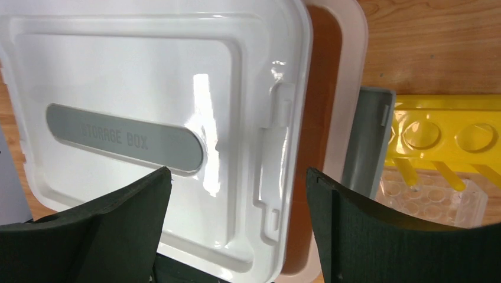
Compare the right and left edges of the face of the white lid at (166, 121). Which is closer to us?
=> The right edge
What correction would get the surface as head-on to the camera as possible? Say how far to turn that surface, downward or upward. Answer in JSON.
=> {"turn": "up", "degrees": 16}
